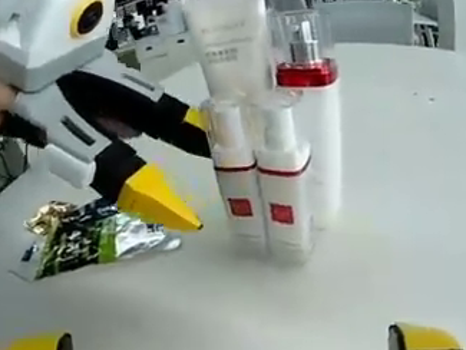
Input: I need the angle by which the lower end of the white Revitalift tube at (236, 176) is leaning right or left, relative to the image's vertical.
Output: Right by 14°.
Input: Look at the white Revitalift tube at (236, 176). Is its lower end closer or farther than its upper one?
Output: Farther.
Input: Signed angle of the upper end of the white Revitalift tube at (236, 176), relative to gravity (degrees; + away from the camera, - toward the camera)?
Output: 7
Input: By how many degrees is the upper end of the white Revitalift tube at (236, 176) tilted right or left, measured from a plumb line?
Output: Left by 1°.
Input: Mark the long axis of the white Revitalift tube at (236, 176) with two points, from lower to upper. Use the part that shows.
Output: (255, 255) and (217, 97)
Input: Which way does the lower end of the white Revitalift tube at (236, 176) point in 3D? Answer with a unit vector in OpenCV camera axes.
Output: (0.22, 0.88, 0.41)
